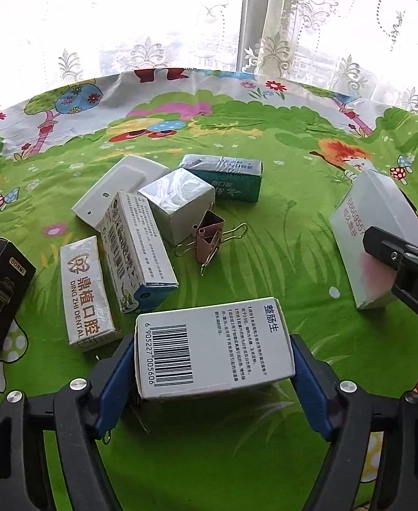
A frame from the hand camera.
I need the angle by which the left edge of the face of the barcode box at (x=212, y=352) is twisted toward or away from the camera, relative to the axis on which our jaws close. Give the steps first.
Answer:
Normal (right, down, forward): (0.04, -0.58, -0.81)
Line between the fingertips: (1.00, 0.01, 0.00)
Result: Toward by 2 degrees.
